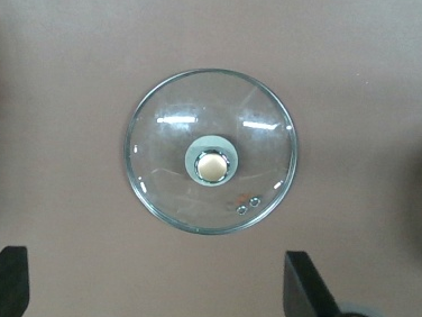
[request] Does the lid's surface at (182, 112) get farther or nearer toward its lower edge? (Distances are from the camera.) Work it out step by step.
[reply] Normal (right, down, forward): [0.03, 0.28, -0.96]
Result: Farther.
